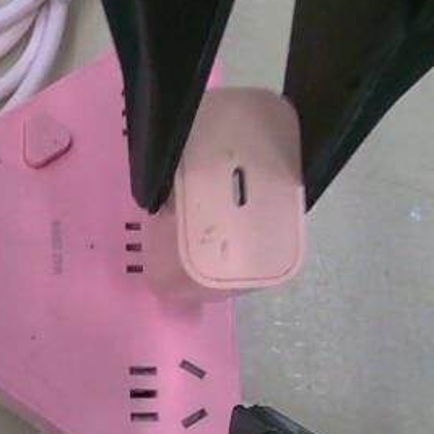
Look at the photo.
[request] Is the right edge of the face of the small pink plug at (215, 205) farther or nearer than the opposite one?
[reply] farther
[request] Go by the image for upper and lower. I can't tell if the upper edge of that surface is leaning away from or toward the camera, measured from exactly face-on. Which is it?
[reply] away
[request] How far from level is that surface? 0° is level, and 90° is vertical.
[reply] 8°
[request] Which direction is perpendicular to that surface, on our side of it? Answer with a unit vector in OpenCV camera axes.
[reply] [0.24, -0.17, -0.96]
